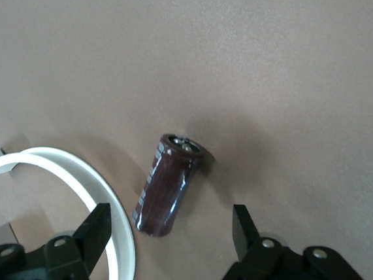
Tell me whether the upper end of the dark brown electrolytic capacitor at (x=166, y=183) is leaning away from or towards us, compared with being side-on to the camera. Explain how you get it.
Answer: Ends: upper (x=184, y=137); lower (x=147, y=234)
Axis, lower to upper (right, down, forward): x=0.35, y=-0.90, z=-0.24
Result: towards us
